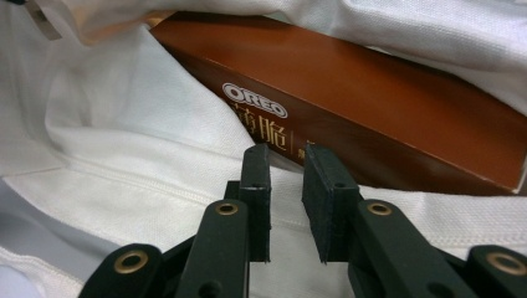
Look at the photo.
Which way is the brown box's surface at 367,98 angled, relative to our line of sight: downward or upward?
upward
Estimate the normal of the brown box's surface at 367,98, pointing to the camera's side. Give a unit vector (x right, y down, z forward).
x=-0.08, y=-0.56, z=-0.82
